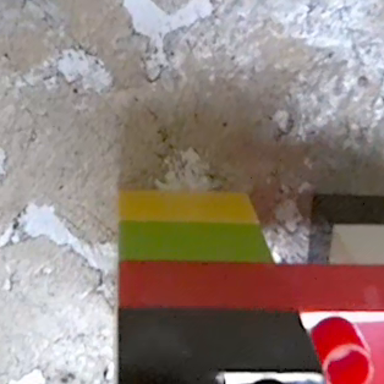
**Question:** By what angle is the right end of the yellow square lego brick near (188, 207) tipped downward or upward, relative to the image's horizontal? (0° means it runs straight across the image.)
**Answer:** down by 1°

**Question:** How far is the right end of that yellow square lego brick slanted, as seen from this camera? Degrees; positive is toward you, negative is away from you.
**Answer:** -4

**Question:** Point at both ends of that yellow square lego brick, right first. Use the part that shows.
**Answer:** (258, 208) and (119, 205)

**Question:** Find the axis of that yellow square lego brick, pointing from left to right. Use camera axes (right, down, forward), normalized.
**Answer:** (1.00, 0.02, 0.07)

